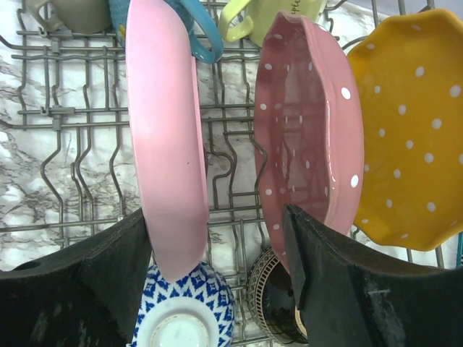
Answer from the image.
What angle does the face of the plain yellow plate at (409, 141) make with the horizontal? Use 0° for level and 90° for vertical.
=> 88°
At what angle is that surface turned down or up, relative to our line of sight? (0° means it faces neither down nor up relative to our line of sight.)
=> 0°
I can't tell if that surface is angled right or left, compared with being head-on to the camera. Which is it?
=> left
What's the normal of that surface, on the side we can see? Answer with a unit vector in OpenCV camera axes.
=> x=-0.98, y=0.05, z=-0.21
